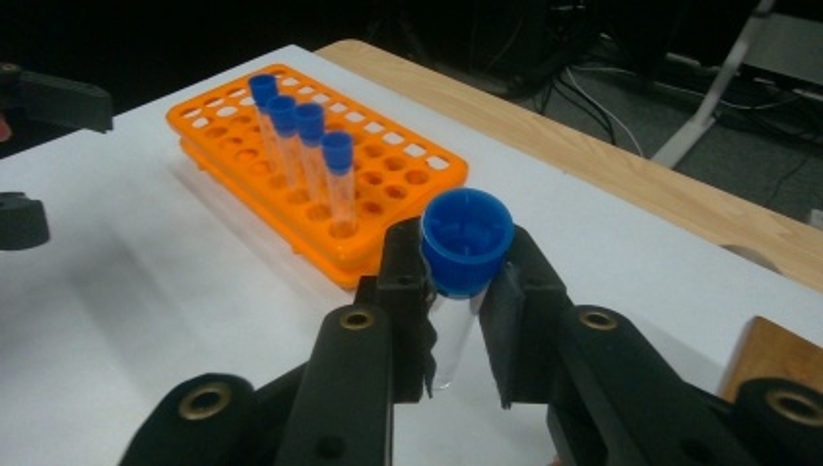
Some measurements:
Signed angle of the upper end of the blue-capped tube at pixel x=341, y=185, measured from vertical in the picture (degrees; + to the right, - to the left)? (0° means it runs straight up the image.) -6
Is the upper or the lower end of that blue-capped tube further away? Lower
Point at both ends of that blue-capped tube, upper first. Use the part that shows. x=336, y=132 and x=346, y=236
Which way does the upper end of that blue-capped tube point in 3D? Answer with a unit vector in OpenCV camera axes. (0.06, -0.63, -0.78)
